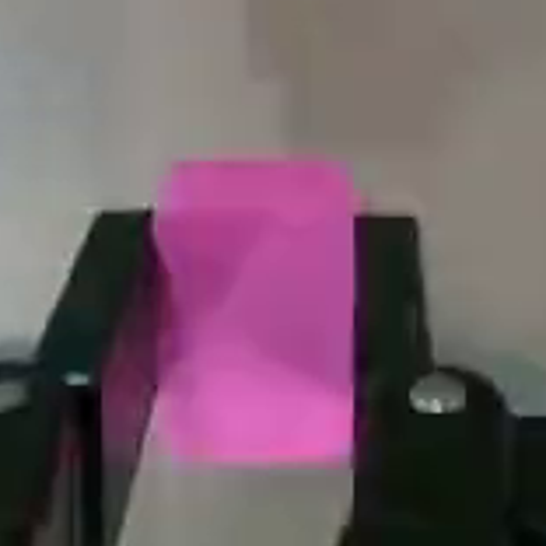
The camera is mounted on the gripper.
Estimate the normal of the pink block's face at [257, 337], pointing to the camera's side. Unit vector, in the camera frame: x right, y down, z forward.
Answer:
x=-0.08, y=0.50, z=-0.86
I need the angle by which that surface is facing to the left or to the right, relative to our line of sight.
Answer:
Left by 6°.
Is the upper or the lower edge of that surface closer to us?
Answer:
Upper.
